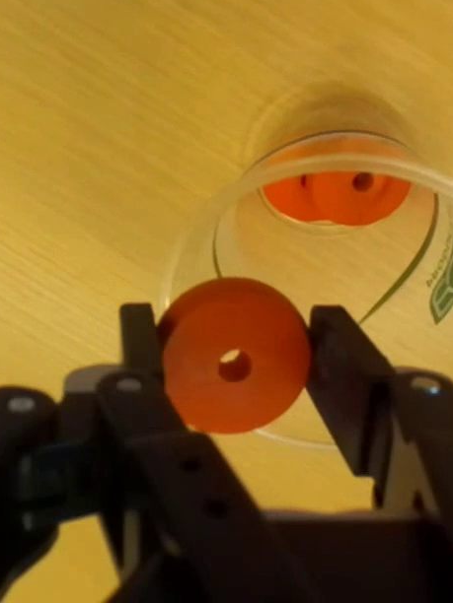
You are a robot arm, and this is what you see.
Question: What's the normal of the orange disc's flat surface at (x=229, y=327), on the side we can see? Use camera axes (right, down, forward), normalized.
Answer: [0.22, 0.32, -0.92]

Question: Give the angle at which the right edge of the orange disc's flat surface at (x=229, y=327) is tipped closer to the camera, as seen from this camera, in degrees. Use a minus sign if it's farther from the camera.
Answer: -14

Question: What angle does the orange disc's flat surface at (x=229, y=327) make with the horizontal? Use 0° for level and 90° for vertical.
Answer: 24 deg

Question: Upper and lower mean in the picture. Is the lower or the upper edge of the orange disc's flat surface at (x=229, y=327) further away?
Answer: the lower edge

